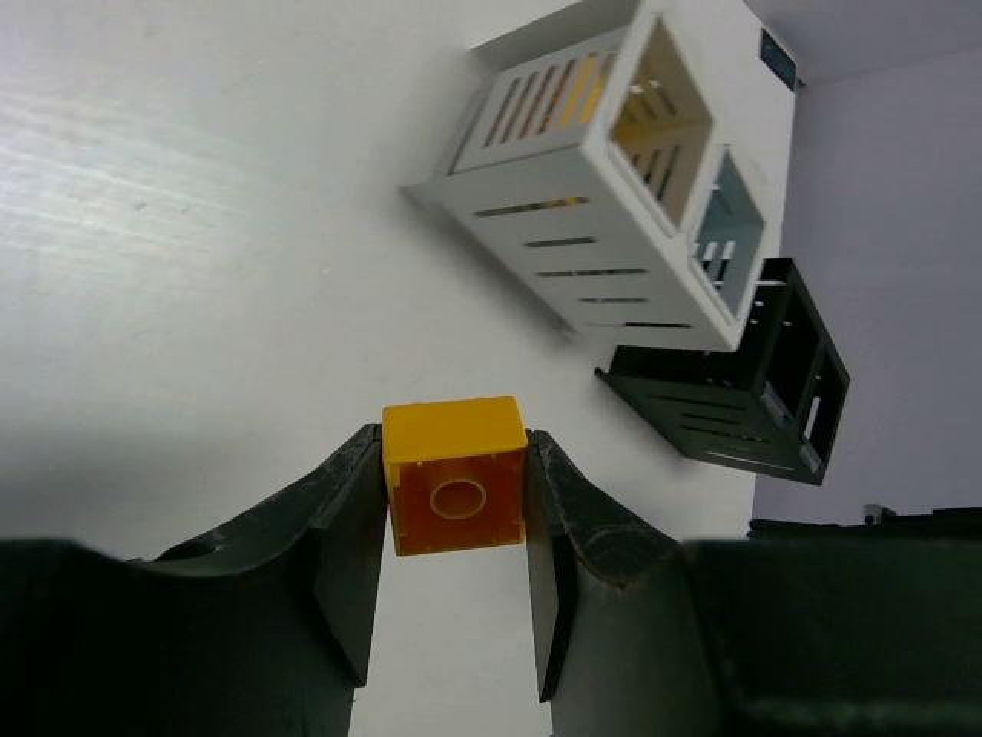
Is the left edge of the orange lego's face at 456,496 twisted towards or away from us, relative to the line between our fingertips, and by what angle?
7 deg towards us

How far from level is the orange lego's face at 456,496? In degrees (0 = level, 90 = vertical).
43 deg

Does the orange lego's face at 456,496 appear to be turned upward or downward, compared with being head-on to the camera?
Downward

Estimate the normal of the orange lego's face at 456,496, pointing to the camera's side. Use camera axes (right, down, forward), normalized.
(0.13, 0.54, -0.83)

